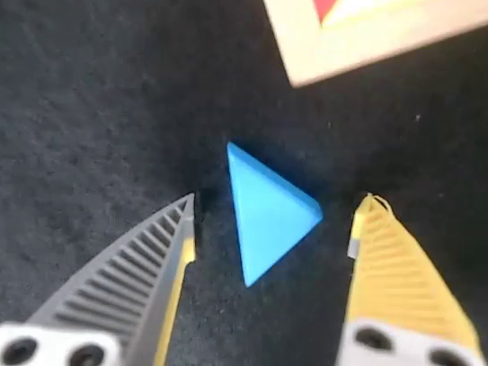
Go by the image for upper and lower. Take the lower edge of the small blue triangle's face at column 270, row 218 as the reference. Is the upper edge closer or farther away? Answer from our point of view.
Closer
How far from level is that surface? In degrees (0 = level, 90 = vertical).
3°
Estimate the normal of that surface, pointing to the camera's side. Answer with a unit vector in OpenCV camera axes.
(0.05, 0.50, -0.87)
